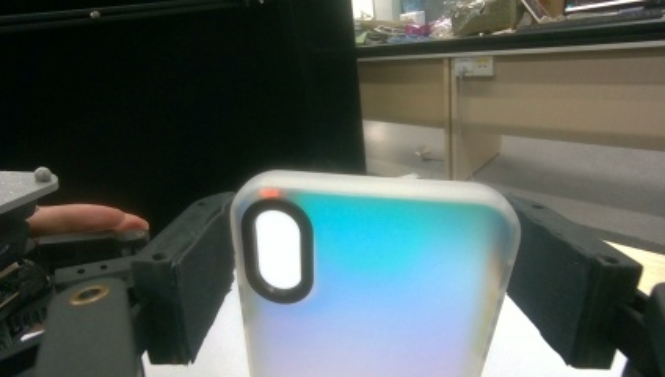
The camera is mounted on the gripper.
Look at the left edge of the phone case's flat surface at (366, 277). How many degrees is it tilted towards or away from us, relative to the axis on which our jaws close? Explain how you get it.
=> Normal (right, down, forward): x=-0.06, y=0.32, z=-0.94
Line between the fingertips: x=1.00, y=0.01, z=0.01
Result: Away by 4 degrees.
